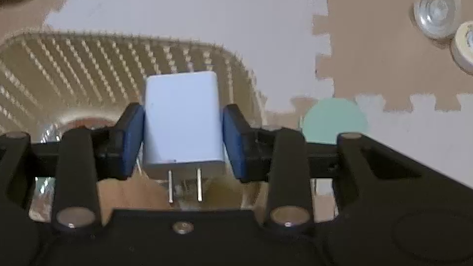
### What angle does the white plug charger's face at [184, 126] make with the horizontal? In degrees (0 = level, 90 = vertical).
8°

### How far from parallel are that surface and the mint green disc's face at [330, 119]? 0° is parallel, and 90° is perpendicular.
9°

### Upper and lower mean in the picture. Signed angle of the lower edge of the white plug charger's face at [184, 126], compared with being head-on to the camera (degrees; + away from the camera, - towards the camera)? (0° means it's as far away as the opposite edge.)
-30

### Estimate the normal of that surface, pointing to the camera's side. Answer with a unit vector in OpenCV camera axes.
(0.05, -0.48, -0.88)

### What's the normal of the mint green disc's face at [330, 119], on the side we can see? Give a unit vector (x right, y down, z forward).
(-0.07, -0.39, -0.92)

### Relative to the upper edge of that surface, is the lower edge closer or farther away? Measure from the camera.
closer

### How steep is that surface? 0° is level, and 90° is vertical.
2°

